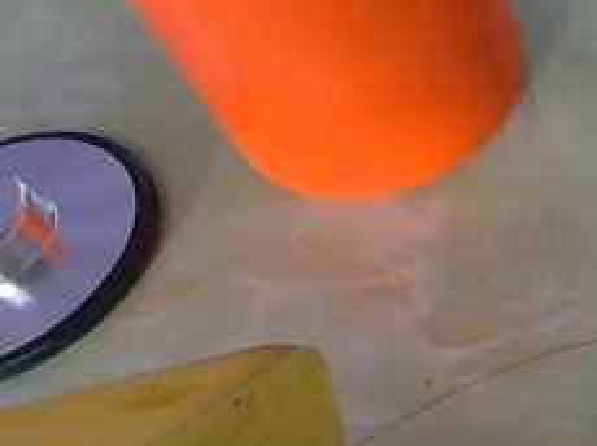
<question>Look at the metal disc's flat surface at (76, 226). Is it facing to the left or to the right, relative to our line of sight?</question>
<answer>To the left</answer>
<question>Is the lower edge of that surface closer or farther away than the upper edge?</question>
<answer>Closer</answer>
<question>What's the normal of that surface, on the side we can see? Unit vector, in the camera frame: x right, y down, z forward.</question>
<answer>(-0.30, -0.49, -0.82)</answer>
